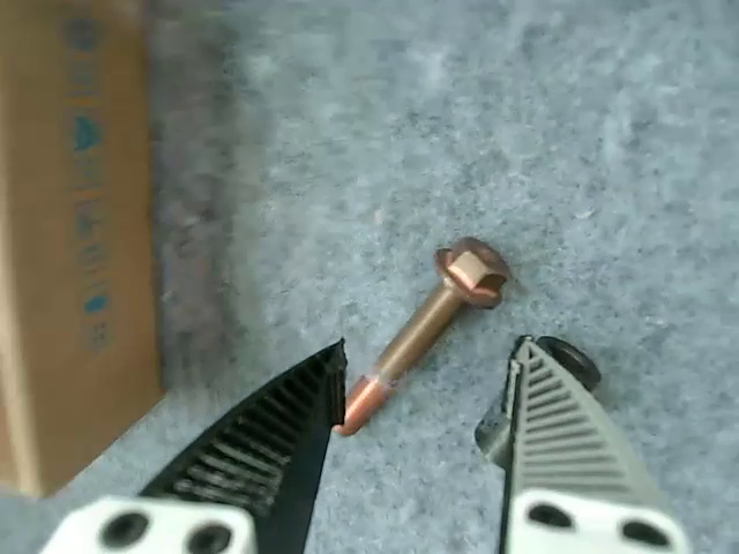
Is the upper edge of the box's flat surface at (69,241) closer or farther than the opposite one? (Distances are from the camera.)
closer
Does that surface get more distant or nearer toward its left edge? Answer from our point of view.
nearer
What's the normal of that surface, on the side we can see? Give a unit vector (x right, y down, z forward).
(0.97, 0.15, -0.20)
